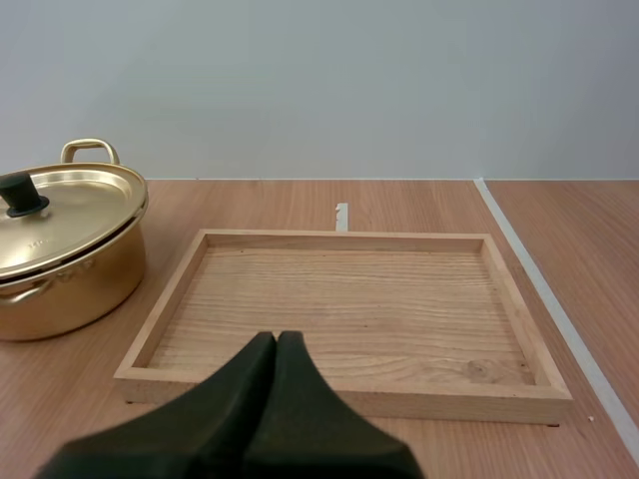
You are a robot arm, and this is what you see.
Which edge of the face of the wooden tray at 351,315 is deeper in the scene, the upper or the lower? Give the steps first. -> Normal (right, down, forward): x=-0.03, y=-0.81, z=-0.58
Result: The upper edge.
